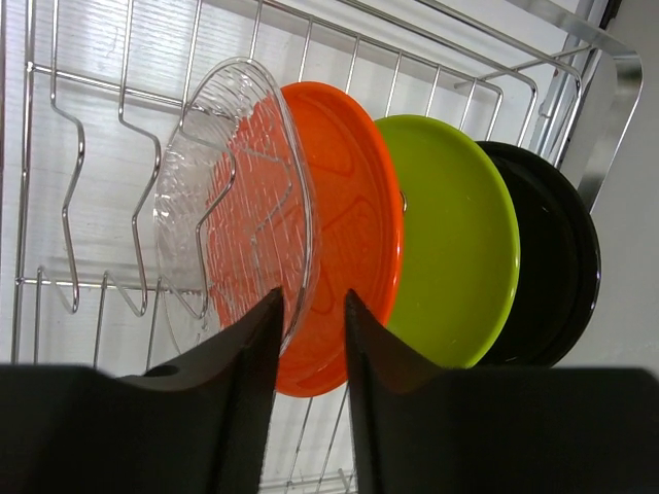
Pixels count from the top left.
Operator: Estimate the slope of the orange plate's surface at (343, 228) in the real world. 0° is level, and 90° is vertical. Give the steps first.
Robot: Normal (right, down, forward): x=-0.69, y=-0.05, z=-0.72
Up: x=0.36, y=0.32, z=-0.88
Result: 68°
